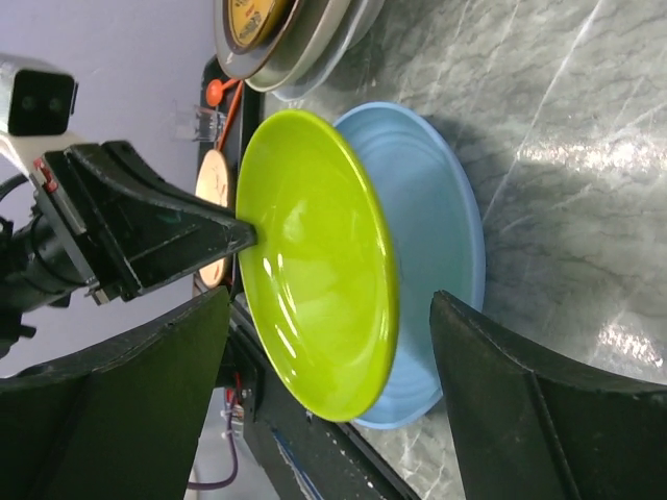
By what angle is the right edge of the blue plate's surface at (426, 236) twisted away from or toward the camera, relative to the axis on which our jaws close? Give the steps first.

Normal (right, down, forward): [-0.83, 0.02, -0.56]
Line between the fingertips: [1.00, 0.00, -0.03]
Result: 54 degrees toward

